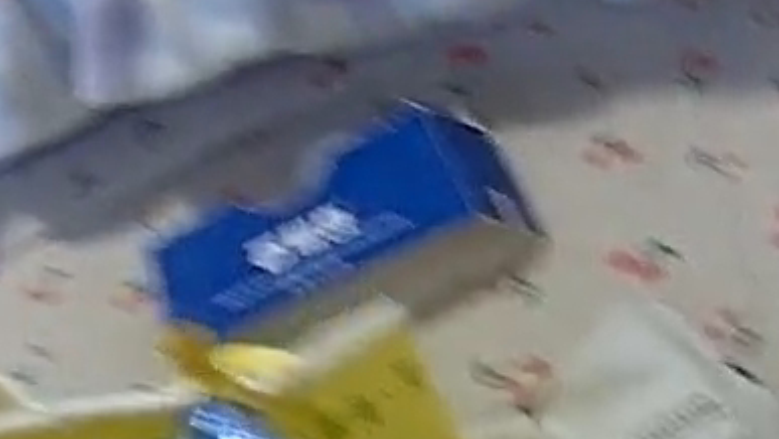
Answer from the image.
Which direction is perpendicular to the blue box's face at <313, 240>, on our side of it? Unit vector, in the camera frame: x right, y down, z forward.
x=-0.35, y=-0.62, z=-0.70

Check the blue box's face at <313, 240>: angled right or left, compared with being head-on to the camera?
Left

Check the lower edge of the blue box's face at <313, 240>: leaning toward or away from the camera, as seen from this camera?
Toward the camera

